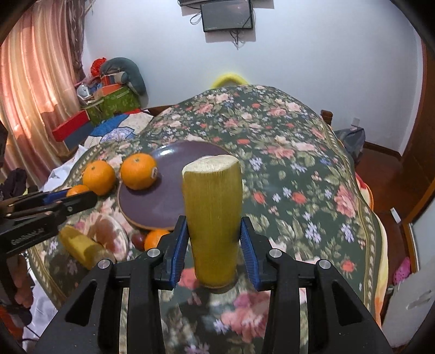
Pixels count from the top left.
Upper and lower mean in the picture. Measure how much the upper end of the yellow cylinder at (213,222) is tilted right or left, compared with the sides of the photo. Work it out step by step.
Ends: upper (210,155); lower (216,288)
Result: 3 deg left.
